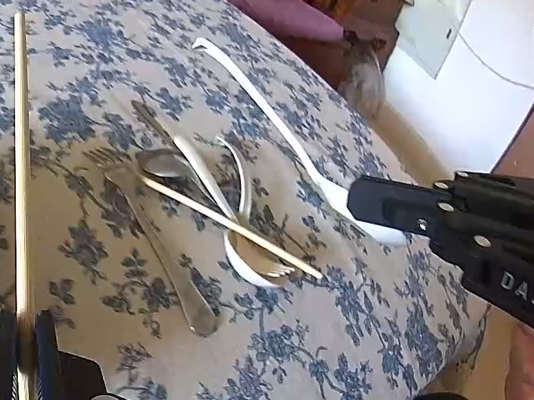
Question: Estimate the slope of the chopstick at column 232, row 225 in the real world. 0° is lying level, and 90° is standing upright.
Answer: 8 degrees.

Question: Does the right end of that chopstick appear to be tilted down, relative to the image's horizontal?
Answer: Yes.

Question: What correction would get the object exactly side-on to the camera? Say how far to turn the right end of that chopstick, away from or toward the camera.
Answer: Turn it 6 degrees away from the camera.

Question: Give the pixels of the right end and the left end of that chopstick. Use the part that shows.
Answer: column 322, row 277 and column 138, row 176

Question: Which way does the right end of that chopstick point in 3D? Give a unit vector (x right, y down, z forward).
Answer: [0.89, 0.44, -0.05]

